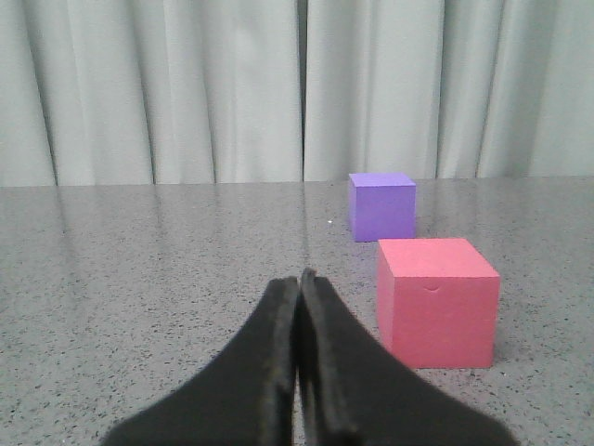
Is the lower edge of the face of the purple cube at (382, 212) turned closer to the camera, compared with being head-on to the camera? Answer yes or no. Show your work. Normal (right, down, forward): (0.01, 0.33, -0.95)
Result: no
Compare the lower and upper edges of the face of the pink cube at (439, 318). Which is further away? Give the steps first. Normal (right, down, forward): (-0.05, 0.32, -0.95)
Result: the lower edge
